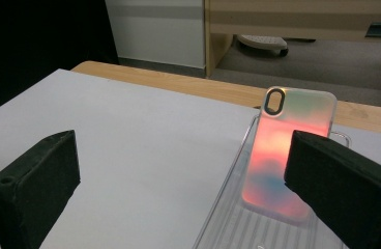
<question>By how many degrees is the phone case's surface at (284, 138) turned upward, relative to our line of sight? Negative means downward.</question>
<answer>6</answer>
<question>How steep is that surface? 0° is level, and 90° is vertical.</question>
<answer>41°</answer>
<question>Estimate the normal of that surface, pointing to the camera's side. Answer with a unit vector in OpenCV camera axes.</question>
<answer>[-0.33, -0.15, -0.93]</answer>
